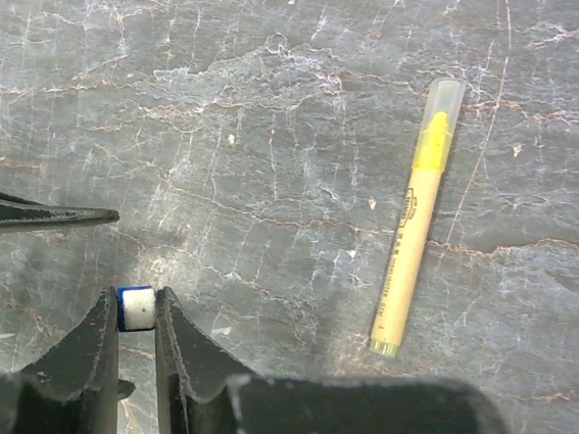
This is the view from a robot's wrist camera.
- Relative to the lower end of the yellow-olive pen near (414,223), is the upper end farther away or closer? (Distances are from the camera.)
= farther away
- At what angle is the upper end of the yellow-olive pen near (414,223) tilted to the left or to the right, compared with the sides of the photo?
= to the right by 14 degrees
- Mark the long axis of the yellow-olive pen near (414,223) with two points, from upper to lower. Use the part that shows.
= (448,79) and (382,354)
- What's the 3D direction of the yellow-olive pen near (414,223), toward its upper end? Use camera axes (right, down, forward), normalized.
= x=0.22, y=-0.96, z=0.15
